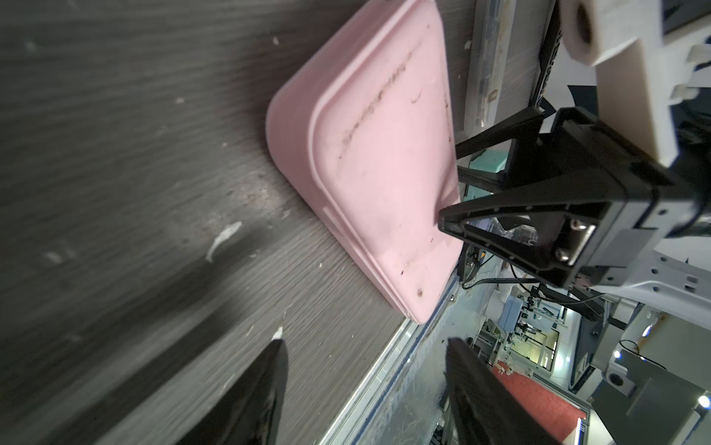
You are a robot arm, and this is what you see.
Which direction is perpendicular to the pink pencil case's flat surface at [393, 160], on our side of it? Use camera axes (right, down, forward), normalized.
[0.73, 0.34, -0.60]

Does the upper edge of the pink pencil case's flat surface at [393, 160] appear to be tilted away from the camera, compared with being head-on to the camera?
No.

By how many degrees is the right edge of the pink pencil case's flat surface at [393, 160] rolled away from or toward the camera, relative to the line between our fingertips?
48° away.

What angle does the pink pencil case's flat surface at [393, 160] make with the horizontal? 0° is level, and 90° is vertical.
2°.

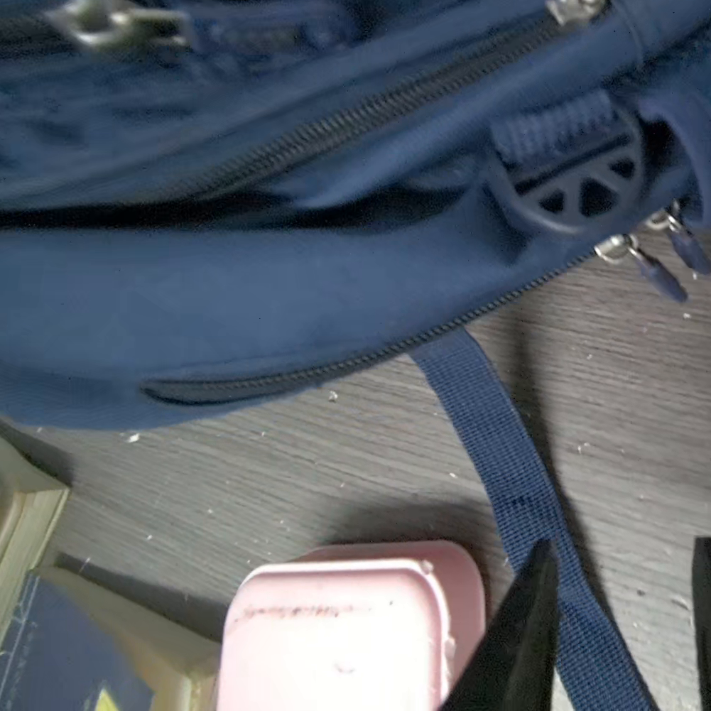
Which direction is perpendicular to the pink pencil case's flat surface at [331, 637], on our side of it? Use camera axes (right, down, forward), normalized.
[-0.69, -0.06, -0.72]

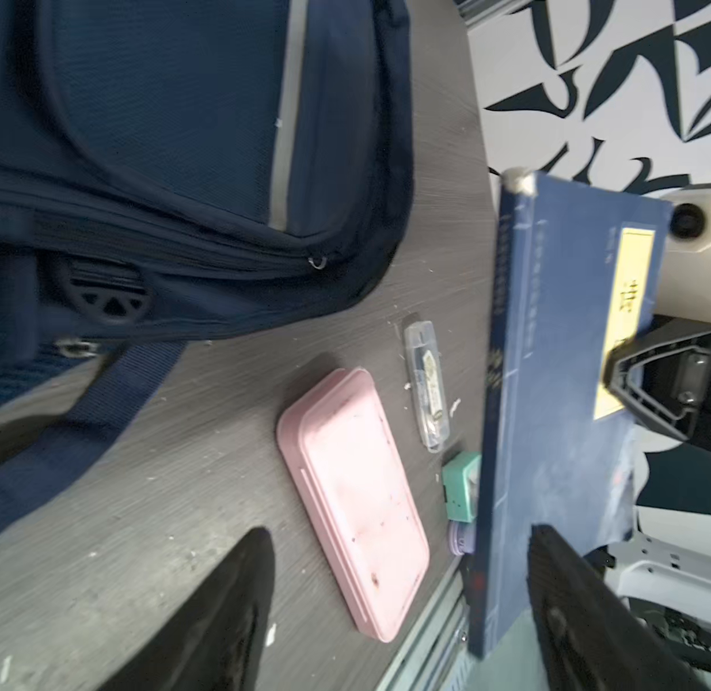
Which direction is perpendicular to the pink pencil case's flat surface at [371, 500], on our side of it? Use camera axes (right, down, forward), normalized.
[0.77, -0.08, -0.64]

